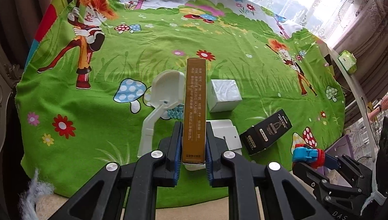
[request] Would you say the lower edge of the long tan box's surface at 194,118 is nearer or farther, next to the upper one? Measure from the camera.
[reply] nearer
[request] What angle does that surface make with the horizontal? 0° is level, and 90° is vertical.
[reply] 19°
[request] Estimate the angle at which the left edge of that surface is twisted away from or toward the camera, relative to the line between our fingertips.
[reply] 1° toward
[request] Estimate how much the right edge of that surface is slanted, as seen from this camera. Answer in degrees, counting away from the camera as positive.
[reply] 3
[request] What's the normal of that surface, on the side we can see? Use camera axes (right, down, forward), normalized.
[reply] (0.05, -0.25, -0.97)
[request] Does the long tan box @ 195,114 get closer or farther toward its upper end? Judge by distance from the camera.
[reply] farther
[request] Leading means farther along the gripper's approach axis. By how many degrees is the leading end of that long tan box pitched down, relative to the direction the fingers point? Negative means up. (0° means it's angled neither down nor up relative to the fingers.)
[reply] -51
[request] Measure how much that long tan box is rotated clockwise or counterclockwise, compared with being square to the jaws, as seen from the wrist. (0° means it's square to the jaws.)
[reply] 3° clockwise
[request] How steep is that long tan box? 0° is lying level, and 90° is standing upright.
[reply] 14°
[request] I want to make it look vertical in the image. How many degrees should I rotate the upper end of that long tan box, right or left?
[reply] turn it 2° left
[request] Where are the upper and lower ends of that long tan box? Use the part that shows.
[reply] 196,57 and 193,170
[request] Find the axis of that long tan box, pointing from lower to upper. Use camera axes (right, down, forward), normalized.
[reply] (0.03, -0.97, 0.25)
